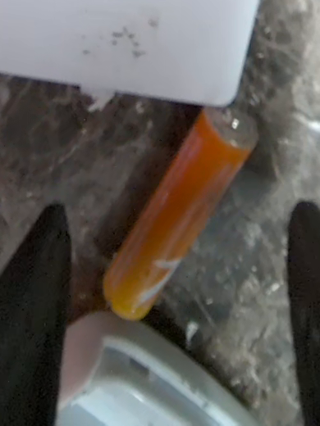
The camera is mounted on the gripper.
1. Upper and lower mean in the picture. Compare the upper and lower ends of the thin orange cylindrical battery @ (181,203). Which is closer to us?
Upper.
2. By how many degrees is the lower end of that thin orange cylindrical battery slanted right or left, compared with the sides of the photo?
Left by 31°.
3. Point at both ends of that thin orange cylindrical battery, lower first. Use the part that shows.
(115,312) and (239,107)
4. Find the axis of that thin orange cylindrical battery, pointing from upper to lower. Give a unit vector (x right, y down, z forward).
(-0.42, 0.60, 0.68)
